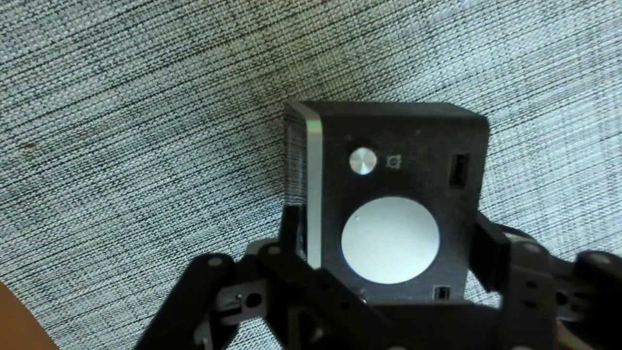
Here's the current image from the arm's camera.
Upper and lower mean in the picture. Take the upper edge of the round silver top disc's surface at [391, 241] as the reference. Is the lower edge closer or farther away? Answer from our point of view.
Farther away.
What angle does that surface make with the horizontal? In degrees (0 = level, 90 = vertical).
9 degrees.
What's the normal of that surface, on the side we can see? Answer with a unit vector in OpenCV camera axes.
[0.01, 0.27, -0.96]
